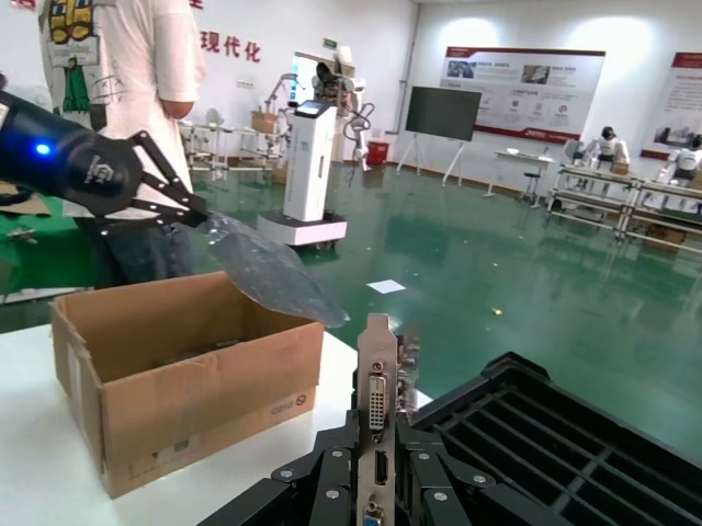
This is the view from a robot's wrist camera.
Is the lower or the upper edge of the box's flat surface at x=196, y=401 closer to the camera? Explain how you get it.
Normal (right, down, forward): [0.67, 0.34, -0.66]
Result: the upper edge

